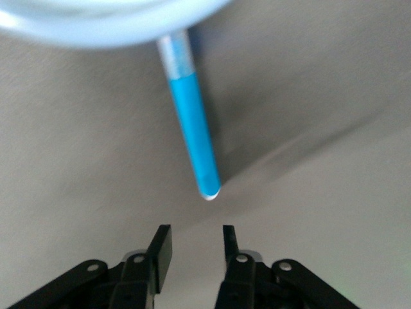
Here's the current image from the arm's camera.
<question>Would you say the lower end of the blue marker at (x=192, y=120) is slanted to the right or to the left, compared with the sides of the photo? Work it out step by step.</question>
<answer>Ends: lower (x=212, y=199); upper (x=171, y=33)
Result: To the right</answer>
